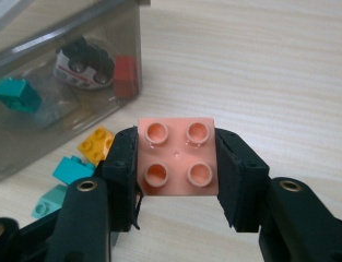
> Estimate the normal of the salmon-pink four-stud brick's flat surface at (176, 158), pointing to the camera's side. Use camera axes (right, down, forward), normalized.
x=0.01, y=-0.28, z=-0.96
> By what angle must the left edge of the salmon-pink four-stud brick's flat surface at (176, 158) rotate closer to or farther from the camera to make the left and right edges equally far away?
turn it 2 deg farther from the camera
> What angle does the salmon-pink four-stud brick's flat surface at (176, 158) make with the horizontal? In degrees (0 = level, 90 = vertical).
10 deg
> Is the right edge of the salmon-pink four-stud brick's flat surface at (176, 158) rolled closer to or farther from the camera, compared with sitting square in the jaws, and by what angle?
4 deg closer to the camera
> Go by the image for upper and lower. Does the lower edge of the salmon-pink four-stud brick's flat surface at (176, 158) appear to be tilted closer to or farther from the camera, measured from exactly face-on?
closer to the camera
